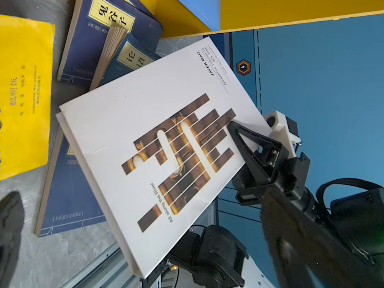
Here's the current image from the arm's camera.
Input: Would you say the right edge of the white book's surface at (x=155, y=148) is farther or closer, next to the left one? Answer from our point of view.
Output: Farther.
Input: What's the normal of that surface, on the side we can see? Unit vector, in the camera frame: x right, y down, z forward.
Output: x=0.58, y=-0.23, z=-0.78
